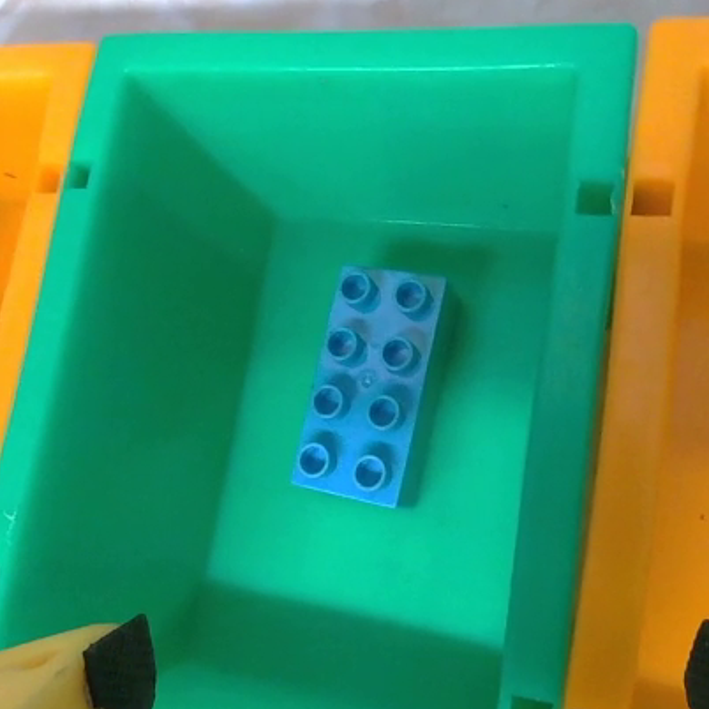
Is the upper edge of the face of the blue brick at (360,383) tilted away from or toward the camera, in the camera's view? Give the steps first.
Normal (right, down, forward): x=-0.30, y=-0.17, z=-0.94
Result: away from the camera
